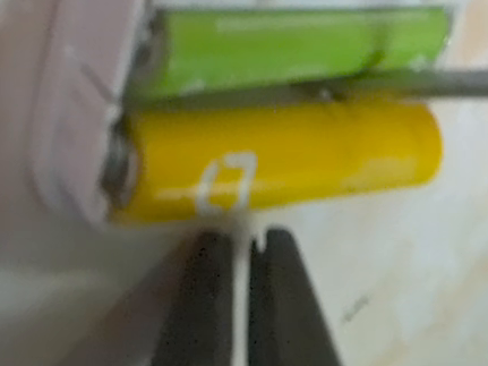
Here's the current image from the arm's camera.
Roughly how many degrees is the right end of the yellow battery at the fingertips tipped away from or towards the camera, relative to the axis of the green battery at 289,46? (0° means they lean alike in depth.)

Towards the camera by 2 degrees

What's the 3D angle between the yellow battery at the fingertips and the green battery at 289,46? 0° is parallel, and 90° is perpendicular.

4 degrees

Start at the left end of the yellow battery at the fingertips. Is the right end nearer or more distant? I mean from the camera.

More distant

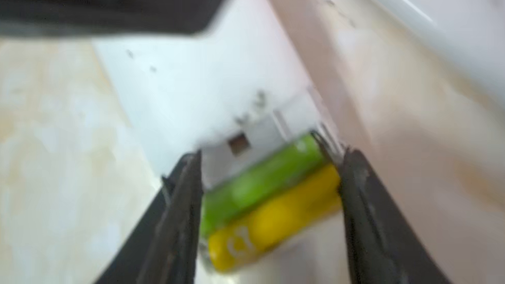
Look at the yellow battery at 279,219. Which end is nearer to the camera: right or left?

The right end

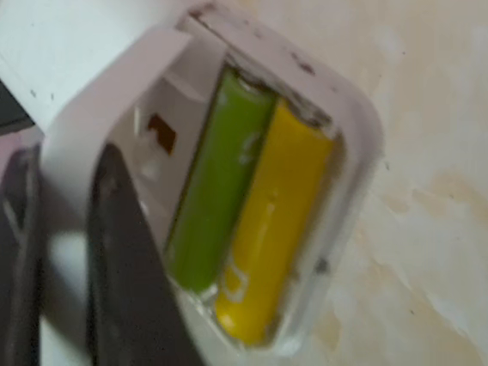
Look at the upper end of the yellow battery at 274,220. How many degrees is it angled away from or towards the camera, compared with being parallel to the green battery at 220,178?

Towards the camera by 3 degrees

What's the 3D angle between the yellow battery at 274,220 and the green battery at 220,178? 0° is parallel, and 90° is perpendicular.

3 degrees

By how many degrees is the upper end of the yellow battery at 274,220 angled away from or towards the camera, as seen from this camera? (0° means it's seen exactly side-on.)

Towards the camera by 33 degrees

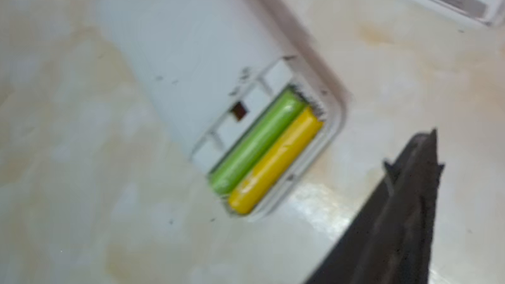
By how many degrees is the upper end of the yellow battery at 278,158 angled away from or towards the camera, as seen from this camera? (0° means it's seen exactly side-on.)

Towards the camera by 28 degrees

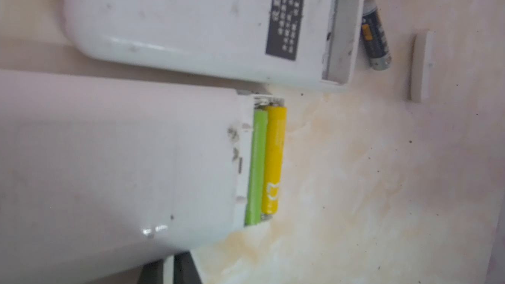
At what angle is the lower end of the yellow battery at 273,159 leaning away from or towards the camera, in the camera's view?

Away from the camera by 8 degrees

